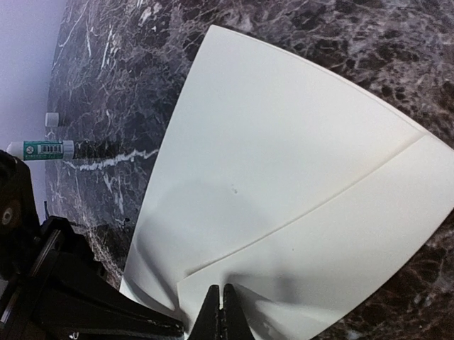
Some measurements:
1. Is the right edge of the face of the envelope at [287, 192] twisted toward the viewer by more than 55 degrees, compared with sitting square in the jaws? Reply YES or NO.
NO
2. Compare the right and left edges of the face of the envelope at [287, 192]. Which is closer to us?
The right edge.
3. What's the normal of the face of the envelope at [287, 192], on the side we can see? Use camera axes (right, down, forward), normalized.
x=-0.65, y=0.03, z=-0.76
